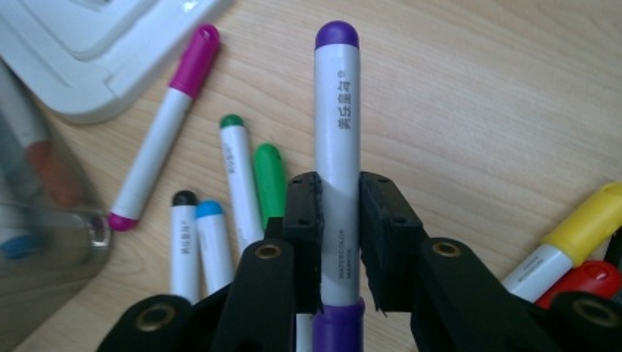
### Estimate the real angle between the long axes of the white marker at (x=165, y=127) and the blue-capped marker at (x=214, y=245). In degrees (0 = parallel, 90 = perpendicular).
36 degrees

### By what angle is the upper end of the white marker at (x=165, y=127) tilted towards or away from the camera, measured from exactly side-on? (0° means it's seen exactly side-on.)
3 degrees away

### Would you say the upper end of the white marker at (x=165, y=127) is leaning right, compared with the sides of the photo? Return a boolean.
True

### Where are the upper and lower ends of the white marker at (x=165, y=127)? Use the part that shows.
(x=214, y=27) and (x=116, y=230)

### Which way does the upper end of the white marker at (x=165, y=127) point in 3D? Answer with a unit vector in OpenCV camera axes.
(0.39, -0.91, 0.09)

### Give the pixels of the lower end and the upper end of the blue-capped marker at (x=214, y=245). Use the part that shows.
(x=221, y=291) and (x=207, y=201)

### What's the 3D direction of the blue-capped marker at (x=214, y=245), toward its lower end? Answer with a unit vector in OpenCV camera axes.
(0.22, 0.95, -0.21)

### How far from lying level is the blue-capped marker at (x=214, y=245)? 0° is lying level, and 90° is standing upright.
0 degrees

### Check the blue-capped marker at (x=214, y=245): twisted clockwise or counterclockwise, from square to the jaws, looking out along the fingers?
Counterclockwise

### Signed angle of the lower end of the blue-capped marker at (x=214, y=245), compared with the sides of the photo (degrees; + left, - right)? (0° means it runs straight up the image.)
-9

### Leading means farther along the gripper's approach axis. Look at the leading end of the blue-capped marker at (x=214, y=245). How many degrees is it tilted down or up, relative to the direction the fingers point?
59 degrees up

